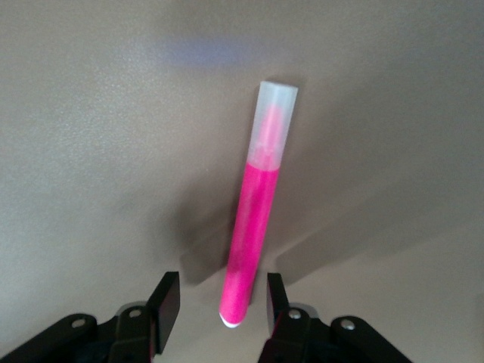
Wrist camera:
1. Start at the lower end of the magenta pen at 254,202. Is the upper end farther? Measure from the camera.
no
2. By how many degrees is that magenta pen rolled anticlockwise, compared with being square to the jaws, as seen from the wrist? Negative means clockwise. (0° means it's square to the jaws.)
-11
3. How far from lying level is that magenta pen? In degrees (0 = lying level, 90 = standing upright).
3 degrees
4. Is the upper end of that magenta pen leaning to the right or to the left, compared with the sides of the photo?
right
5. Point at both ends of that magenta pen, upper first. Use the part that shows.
278,83 and 229,327
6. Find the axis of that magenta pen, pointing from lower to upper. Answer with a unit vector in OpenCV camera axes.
x=0.17, y=-0.92, z=-0.34
